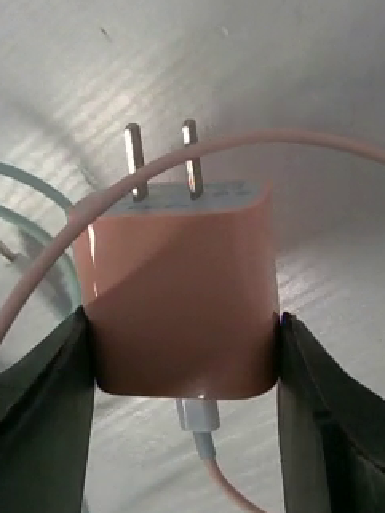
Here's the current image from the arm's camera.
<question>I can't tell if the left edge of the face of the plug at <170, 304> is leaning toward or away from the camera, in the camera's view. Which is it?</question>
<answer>Away from the camera.</answer>
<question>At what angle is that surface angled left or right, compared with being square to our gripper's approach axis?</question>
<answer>Left by 10°.</answer>
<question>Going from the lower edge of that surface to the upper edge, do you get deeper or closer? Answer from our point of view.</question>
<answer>Closer.</answer>
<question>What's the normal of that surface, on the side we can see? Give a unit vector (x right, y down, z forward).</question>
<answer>(-0.19, 0.31, -0.93)</answer>
